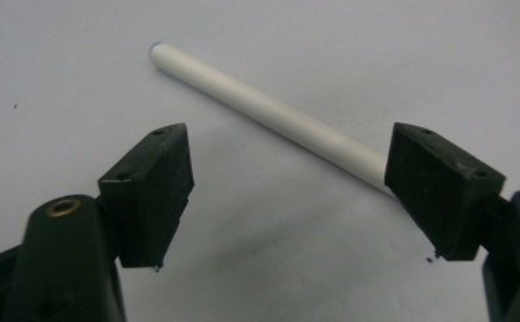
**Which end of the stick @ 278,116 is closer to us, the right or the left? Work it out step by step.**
Ends: left 151,48; right 398,181
Axis, right to left (right, down, forward): [-0.85, -0.49, 0.20]
Result: The right end

